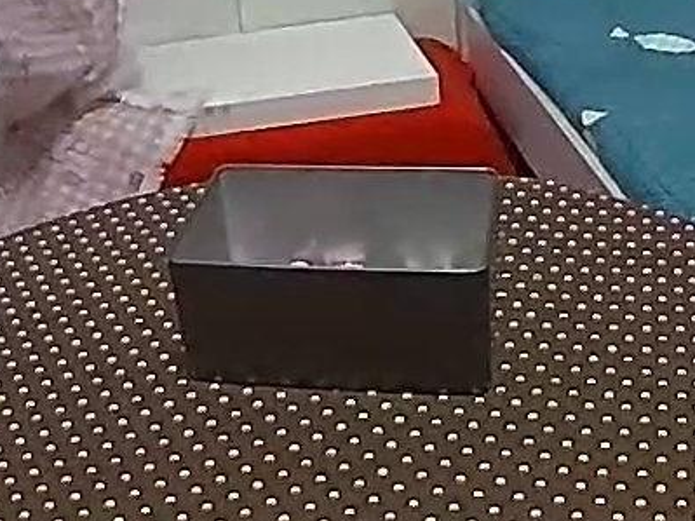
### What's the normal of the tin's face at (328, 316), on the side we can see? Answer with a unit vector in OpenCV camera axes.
(-0.17, 0.54, -0.83)

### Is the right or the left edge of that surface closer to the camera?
The right edge.

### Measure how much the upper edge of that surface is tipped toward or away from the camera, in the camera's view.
36 deg toward the camera.

